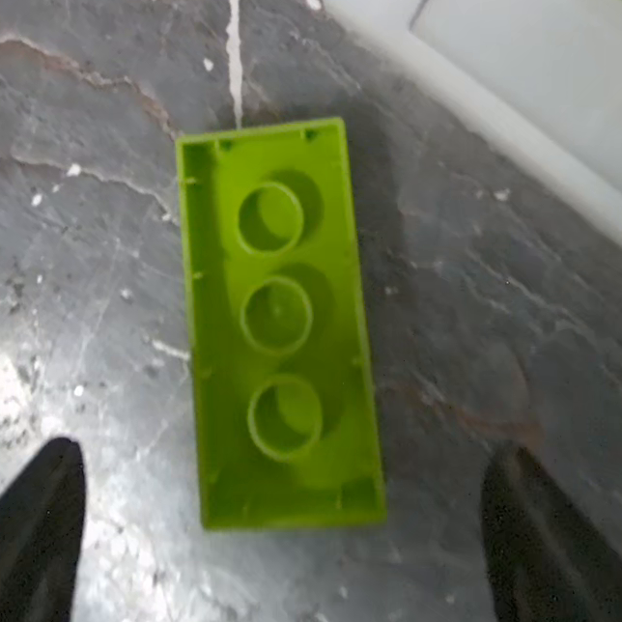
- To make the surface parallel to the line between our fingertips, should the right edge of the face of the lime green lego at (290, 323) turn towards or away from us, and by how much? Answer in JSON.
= {"turn": "away", "degrees": 8}
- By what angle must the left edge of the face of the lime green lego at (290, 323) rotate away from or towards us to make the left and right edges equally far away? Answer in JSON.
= {"turn": "towards", "degrees": 8}
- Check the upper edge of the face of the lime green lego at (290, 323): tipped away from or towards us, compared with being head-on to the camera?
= Towards.
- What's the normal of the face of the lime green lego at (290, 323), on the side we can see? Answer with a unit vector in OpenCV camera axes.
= x=-0.10, y=0.14, z=-0.99
